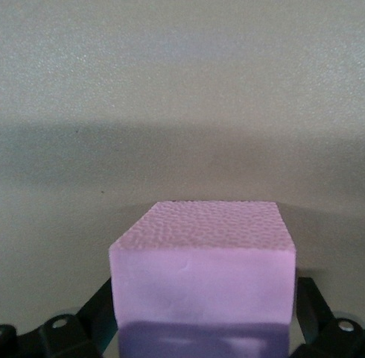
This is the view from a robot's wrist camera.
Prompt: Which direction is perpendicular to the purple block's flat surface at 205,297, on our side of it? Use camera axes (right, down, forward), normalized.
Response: x=-0.19, y=0.20, z=-0.96

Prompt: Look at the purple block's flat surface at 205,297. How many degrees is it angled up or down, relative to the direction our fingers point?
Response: 7° down

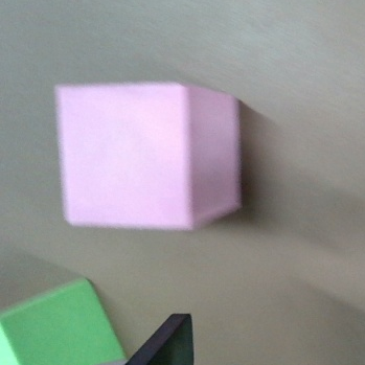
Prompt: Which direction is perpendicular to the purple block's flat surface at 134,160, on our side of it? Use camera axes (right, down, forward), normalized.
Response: x=-0.46, y=0.13, z=-0.88

